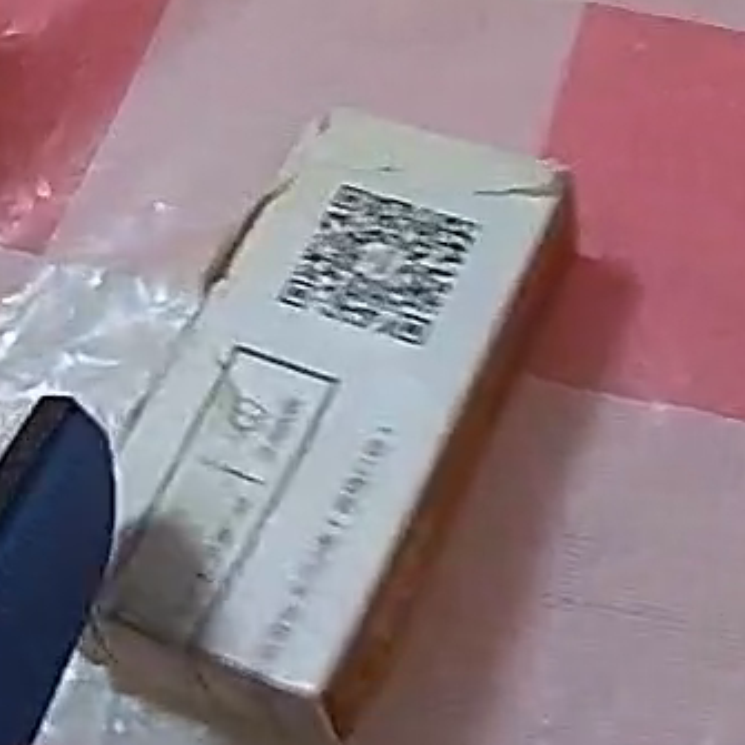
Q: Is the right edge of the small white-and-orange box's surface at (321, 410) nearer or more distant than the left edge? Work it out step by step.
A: Normal (right, down, forward): [-0.10, -0.46, -0.88]
Result: Nearer
